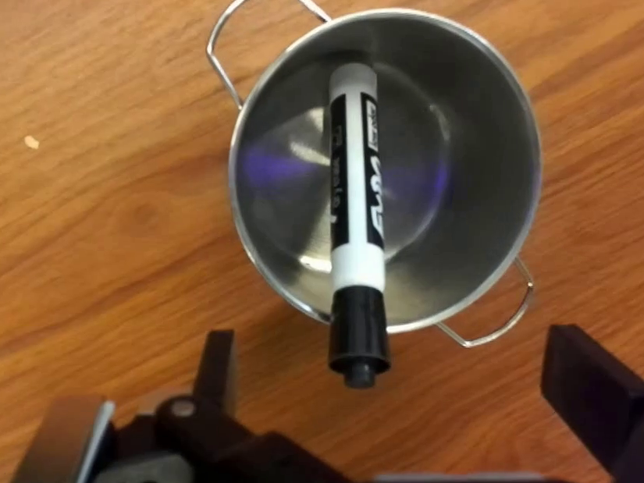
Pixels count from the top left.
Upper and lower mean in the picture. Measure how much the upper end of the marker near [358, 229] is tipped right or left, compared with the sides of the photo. 1 degree left
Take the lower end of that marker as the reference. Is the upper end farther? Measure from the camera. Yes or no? Yes
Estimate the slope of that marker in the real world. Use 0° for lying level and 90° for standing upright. 43 degrees
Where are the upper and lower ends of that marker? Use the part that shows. [357, 62] and [360, 387]
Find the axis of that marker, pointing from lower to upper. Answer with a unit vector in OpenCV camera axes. x=0.02, y=-0.83, z=0.56
